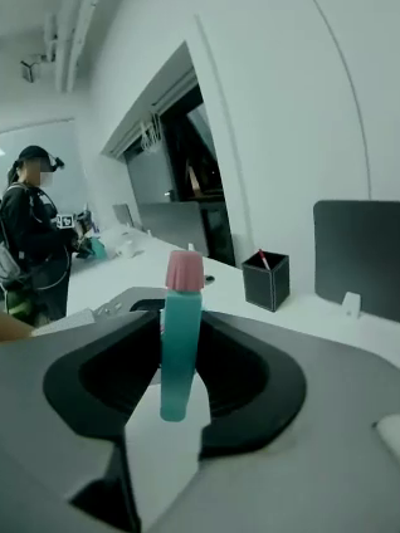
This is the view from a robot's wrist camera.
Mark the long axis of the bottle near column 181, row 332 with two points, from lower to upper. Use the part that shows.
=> column 172, row 421 and column 187, row 251
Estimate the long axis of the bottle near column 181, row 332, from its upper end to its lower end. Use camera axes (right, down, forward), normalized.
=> [-0.08, 0.98, 0.17]
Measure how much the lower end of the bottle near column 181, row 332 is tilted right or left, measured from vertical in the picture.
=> 5° left
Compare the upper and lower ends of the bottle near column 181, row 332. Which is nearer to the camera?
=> upper
